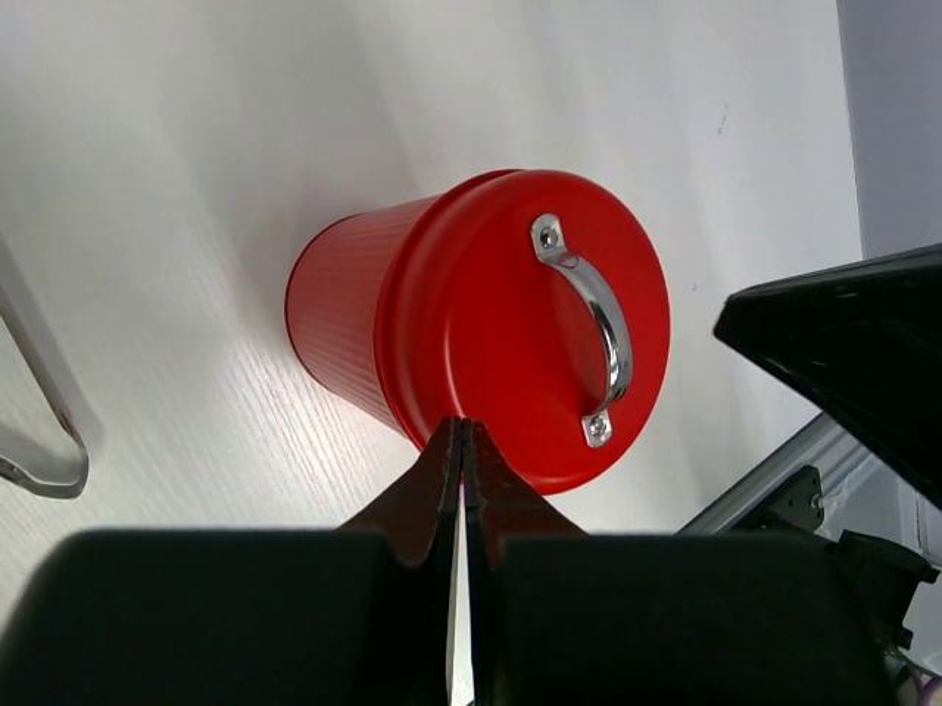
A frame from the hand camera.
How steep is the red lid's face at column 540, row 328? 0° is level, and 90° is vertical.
3 degrees
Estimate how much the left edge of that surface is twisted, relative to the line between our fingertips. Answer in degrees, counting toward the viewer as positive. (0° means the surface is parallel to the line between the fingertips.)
29
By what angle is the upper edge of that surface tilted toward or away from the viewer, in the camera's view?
toward the viewer by 3 degrees
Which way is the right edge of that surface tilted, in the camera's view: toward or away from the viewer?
away from the viewer
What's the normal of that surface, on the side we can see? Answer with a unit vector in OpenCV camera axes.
(0.49, 0.08, -0.87)
